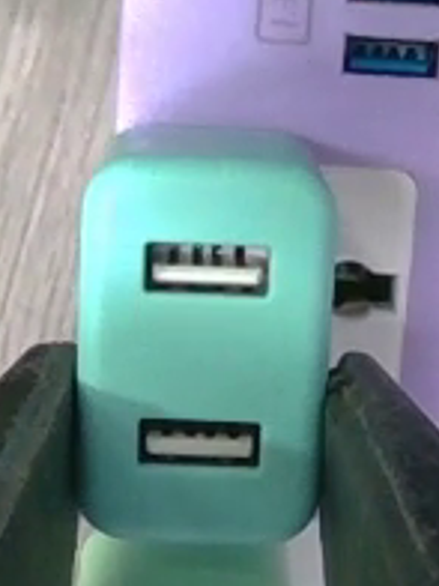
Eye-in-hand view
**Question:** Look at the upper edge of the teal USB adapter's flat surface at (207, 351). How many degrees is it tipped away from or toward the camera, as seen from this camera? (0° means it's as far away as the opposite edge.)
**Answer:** Toward by 13°

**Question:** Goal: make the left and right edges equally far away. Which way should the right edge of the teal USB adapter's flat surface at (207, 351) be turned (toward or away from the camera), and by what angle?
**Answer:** Turn it toward the camera by 3°

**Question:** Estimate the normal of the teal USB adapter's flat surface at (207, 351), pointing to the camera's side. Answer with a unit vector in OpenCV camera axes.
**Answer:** [0.06, 0.19, -0.98]

